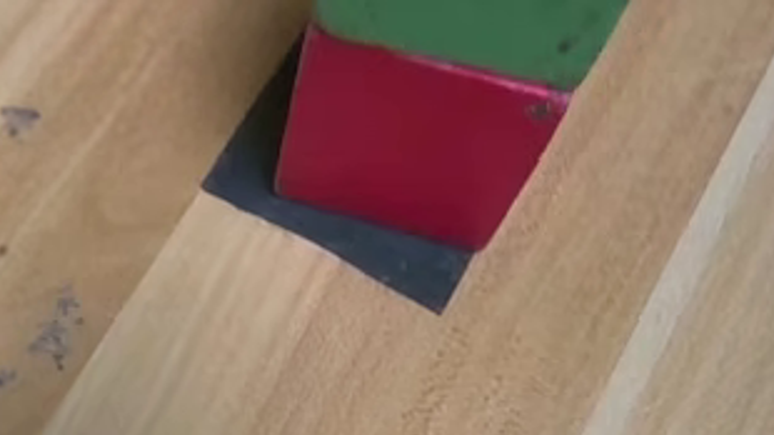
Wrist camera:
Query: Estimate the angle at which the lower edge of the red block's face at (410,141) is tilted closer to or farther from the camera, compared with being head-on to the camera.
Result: Farther from the camera by 50°
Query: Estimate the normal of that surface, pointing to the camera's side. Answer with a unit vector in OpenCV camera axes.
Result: x=-0.21, y=0.79, z=-0.57
